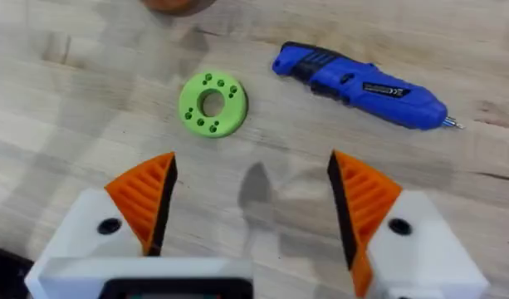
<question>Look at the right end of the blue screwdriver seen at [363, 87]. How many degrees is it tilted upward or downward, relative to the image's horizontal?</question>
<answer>22 degrees downward</answer>
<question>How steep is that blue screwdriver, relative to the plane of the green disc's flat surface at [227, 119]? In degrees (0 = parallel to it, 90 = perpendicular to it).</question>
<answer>3 degrees</answer>
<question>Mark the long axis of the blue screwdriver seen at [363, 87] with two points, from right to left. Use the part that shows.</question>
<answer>[463, 128] and [277, 52]</answer>
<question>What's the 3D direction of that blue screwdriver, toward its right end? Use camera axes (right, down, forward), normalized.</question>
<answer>[0.87, 0.44, -0.21]</answer>
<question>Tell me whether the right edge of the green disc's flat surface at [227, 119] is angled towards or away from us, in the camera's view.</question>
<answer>towards us</answer>
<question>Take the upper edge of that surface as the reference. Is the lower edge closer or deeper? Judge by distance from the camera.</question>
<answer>closer</answer>
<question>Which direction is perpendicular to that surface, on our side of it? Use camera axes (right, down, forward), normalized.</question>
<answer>[-0.15, -0.07, -0.99]</answer>
